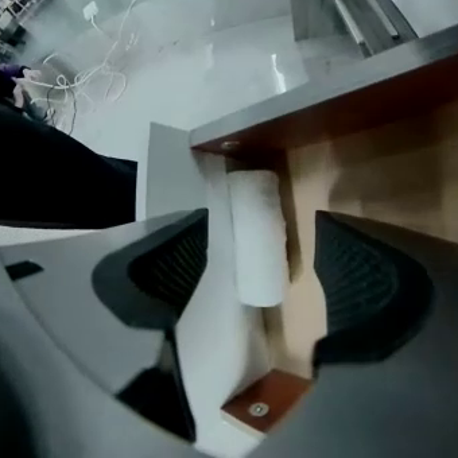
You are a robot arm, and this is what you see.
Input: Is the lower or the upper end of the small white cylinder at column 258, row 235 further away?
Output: the lower end
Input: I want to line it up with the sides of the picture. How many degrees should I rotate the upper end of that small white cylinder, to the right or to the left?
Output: turn it 5° to the right
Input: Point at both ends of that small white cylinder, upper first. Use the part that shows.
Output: column 253, row 169 and column 265, row 307
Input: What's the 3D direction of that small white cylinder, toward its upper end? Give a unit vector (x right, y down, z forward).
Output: (-0.07, -0.98, -0.19)
